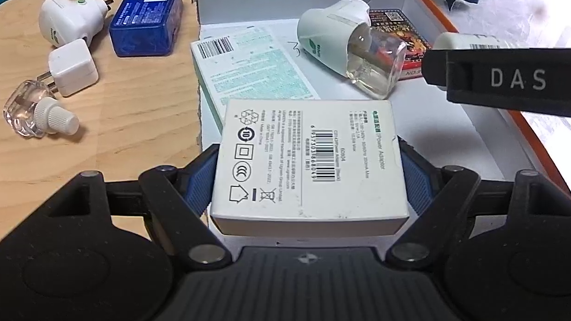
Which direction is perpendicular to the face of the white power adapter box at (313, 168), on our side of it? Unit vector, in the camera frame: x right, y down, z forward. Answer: [-0.03, -0.48, -0.87]
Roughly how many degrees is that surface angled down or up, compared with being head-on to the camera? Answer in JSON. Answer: {"direction": "up", "degrees": 28}
